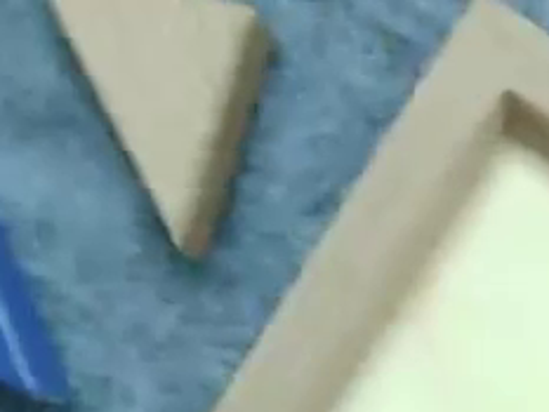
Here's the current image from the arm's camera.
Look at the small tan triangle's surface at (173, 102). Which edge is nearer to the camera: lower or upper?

The lower edge.

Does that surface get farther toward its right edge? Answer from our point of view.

No.

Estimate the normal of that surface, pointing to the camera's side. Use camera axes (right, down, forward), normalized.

[-0.35, -0.27, -0.90]

